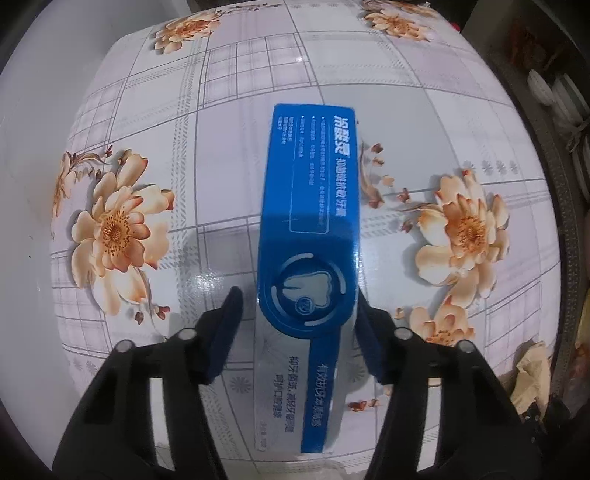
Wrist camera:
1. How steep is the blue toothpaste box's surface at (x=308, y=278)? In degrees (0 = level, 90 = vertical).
0°
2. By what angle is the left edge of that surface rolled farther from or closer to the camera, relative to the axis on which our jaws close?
2° farther
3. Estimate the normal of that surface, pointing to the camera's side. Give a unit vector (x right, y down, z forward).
(-0.03, -0.13, -0.99)
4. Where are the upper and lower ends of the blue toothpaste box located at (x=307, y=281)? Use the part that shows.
(x=313, y=104) and (x=296, y=453)
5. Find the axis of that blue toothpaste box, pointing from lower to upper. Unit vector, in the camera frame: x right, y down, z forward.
(0.05, -0.99, 0.13)
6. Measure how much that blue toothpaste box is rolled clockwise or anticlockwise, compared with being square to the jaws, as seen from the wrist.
3° clockwise
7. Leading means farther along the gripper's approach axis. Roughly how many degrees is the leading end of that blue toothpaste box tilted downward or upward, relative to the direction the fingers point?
66° up
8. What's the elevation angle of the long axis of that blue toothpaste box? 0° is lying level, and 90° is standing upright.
0°
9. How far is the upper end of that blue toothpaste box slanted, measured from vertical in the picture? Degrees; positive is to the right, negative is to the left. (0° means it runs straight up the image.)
3
